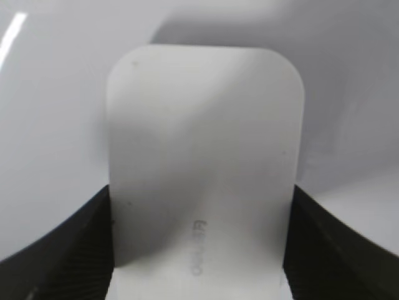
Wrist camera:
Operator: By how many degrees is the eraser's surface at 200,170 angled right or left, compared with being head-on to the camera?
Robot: Left by 3°.
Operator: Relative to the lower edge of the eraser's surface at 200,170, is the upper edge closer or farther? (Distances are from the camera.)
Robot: Closer.
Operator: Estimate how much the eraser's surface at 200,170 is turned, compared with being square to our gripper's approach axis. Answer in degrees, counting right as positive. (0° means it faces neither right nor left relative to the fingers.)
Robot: -5
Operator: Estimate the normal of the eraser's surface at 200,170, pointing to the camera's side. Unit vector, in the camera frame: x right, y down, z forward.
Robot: (-0.06, 0.25, -0.97)
